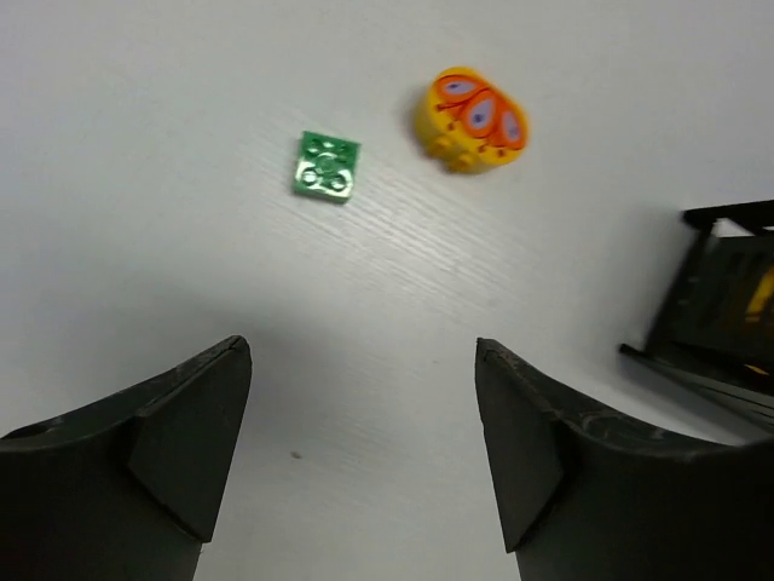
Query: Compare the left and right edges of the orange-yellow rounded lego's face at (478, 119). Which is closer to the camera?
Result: Left.
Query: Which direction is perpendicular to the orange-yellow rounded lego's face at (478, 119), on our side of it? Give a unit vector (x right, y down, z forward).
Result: x=0.19, y=0.07, z=-0.98
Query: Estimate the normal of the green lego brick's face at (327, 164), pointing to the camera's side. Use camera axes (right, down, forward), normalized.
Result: x=0.22, y=0.04, z=-0.97
